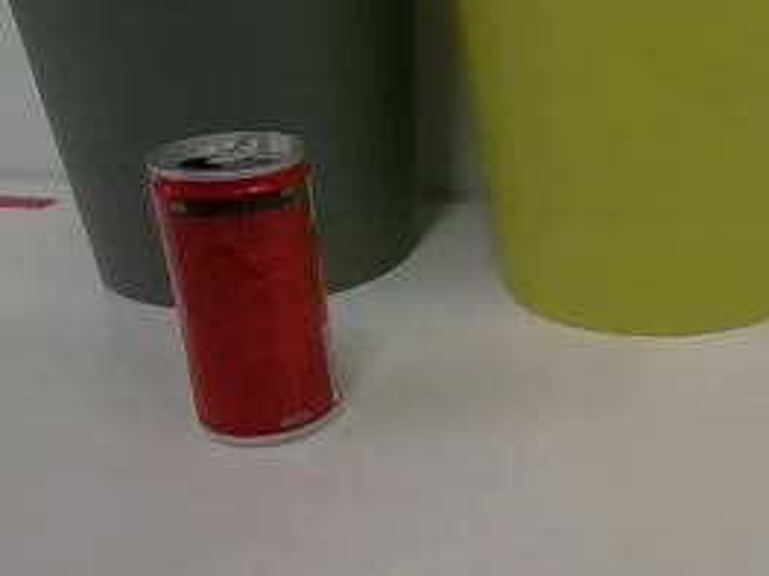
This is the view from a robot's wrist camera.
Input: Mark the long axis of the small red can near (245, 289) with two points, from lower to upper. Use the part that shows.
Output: (269, 442) and (222, 133)
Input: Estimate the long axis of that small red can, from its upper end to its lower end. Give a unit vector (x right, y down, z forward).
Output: [0.08, 0.92, 0.37]
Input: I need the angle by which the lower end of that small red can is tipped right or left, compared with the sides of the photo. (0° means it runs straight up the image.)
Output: right by 9°
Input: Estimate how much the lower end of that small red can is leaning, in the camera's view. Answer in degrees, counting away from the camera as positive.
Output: 22
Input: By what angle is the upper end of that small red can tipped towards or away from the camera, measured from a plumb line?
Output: 0°
